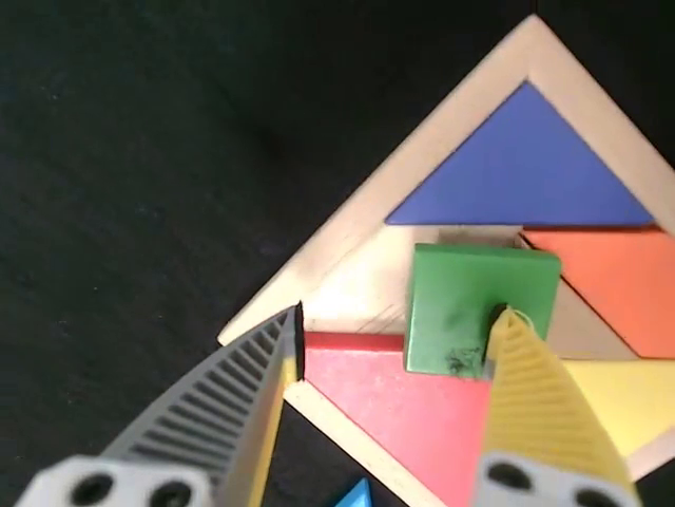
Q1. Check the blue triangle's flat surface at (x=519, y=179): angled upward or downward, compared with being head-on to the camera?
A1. Down.

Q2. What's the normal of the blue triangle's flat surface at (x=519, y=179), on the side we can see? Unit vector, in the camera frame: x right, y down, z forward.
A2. (-0.10, 0.37, -0.93)

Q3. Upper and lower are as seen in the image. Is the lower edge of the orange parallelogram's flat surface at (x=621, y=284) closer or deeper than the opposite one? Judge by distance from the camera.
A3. Deeper.

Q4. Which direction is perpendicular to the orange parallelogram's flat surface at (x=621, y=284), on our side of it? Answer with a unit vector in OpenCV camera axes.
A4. (-0.09, 0.36, -0.93)

